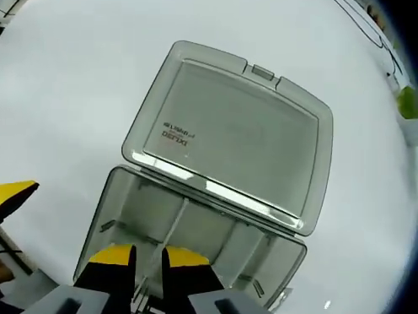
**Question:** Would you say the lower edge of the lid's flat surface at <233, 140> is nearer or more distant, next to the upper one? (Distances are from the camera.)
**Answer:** nearer

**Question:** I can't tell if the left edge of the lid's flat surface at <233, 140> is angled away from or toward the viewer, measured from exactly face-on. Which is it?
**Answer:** toward the viewer

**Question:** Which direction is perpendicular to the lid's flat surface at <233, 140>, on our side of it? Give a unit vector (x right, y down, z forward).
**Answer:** x=0.12, y=-0.14, z=-0.98

